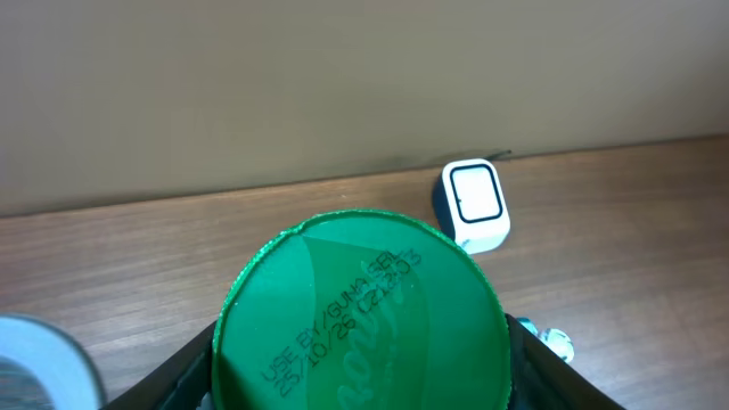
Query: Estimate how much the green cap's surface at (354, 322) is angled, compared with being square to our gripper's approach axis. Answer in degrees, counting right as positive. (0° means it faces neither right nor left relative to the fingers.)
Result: 3
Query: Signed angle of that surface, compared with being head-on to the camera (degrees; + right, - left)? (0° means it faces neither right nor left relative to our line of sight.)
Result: 1
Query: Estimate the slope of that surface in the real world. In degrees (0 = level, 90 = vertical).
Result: 27 degrees
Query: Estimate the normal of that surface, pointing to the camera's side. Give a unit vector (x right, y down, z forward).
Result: (0.04, -0.11, -0.99)
